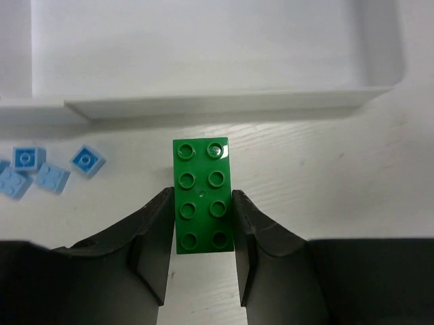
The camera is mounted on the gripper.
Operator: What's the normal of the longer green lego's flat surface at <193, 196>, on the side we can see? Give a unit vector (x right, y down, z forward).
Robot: x=-0.02, y=-0.14, z=-0.99
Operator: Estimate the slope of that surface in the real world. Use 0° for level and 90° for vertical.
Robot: 6 degrees
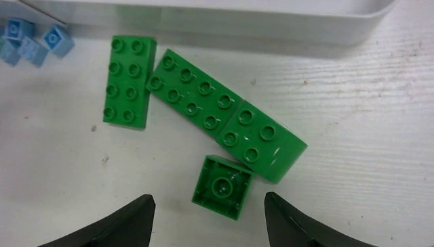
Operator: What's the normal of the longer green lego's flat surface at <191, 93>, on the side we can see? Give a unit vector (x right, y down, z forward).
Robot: x=-0.30, y=-0.07, z=-0.95
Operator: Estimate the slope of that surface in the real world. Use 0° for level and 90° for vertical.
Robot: 2 degrees
